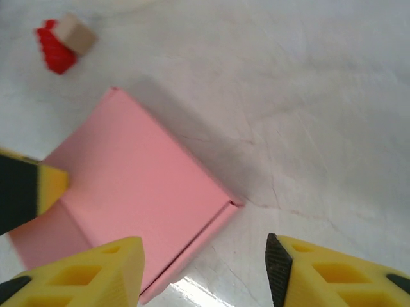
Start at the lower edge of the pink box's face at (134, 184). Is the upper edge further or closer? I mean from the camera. Further.
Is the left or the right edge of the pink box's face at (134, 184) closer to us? The right edge.
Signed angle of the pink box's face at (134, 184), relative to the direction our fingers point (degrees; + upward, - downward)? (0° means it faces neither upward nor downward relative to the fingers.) 40
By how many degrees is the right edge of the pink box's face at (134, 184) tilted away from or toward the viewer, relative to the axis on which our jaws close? 14° toward the viewer.
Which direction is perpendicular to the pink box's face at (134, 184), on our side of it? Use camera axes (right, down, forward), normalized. x=-0.24, y=-0.24, z=-0.94
